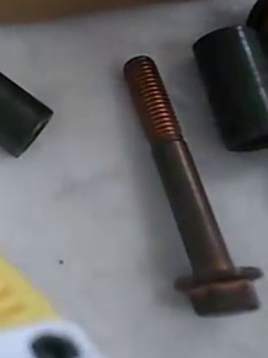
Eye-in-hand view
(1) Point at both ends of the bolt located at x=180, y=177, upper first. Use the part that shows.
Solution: x=135, y=57 and x=229, y=314
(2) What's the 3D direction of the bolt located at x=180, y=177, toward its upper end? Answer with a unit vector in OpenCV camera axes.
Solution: (-0.25, -0.93, 0.27)
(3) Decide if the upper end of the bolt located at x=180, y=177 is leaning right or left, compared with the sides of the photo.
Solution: left
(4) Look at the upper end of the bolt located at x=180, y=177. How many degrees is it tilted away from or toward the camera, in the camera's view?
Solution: away by 16°
